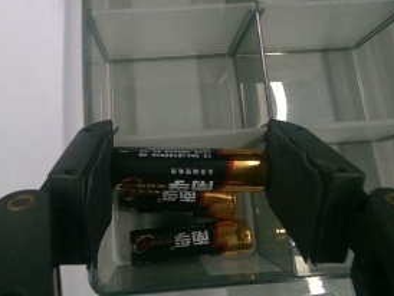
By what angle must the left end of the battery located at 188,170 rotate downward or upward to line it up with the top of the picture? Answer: Turn it 1 degree downward
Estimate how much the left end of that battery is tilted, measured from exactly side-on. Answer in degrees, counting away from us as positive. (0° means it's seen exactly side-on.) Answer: -6
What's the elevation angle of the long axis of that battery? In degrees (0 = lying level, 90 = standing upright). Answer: 1 degree
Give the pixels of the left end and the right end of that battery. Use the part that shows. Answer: 111,168 and 268,171
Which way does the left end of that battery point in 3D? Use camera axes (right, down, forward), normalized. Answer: [-0.99, -0.02, -0.13]
